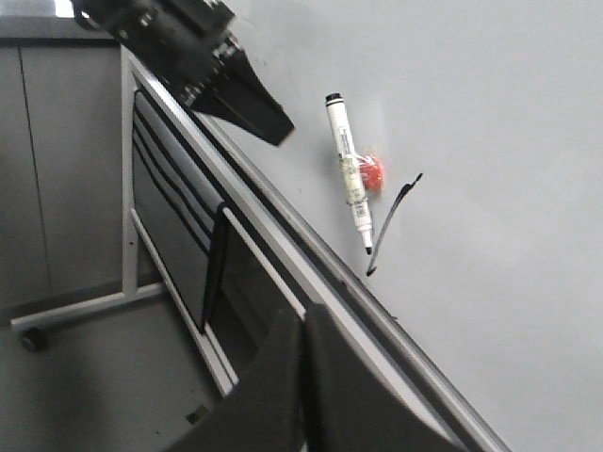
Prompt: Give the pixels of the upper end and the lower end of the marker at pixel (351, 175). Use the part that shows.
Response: (332, 94) and (370, 253)

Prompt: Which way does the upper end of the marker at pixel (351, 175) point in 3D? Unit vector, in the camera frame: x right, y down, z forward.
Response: (-0.24, -0.97, -0.10)

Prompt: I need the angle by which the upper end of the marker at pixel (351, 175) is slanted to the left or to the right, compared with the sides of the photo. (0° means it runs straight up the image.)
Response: 13 degrees left

